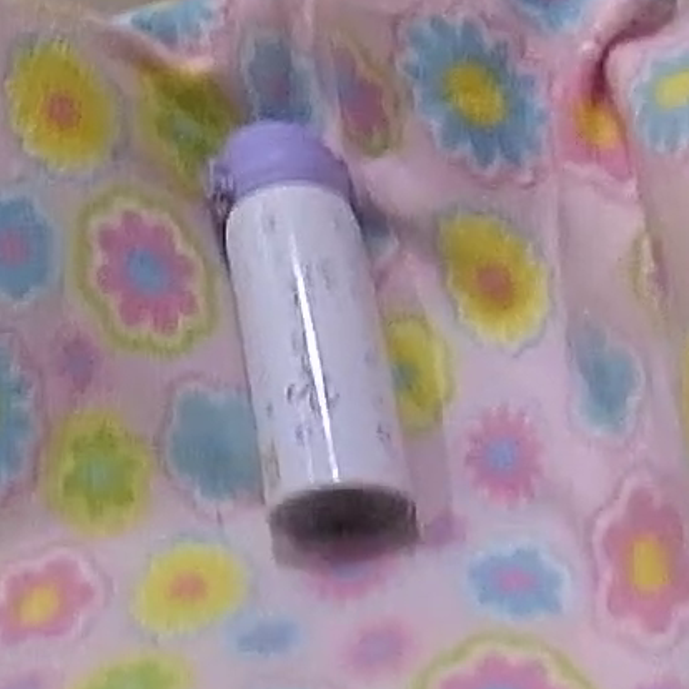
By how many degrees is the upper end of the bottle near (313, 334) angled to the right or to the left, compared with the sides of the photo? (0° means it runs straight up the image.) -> To the left by 10°
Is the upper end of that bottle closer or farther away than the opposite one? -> Farther away
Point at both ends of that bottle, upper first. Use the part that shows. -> (267, 121) and (345, 550)
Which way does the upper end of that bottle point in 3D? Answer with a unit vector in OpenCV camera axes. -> [-0.13, -0.84, 0.53]
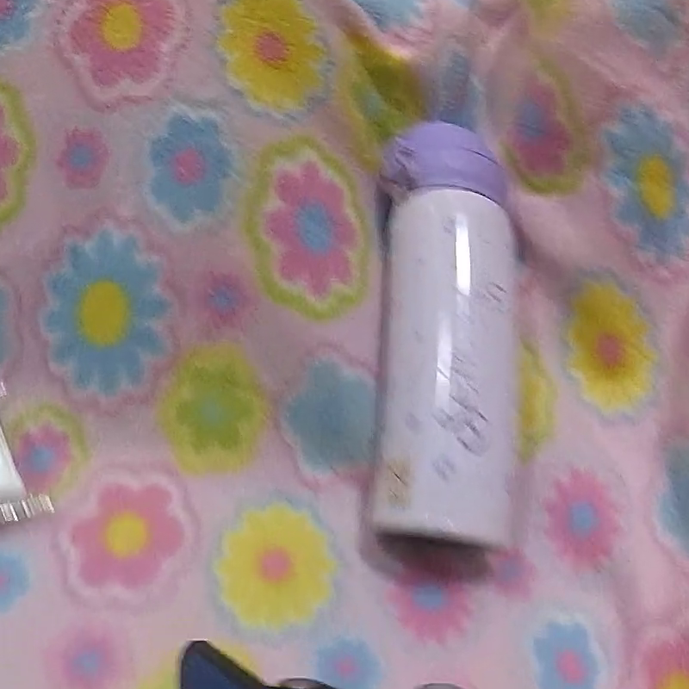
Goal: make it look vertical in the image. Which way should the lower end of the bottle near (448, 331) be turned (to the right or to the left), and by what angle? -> Turn it to the right by 1°
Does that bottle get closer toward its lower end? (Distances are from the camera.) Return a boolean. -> True
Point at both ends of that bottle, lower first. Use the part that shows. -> (428, 541) and (438, 121)
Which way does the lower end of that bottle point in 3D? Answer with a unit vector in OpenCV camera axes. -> [-0.11, 0.93, -0.35]
